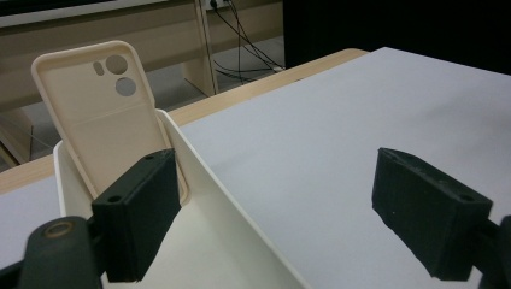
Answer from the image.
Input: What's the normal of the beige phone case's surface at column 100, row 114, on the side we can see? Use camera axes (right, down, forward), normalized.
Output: [0.46, 0.14, -0.87]
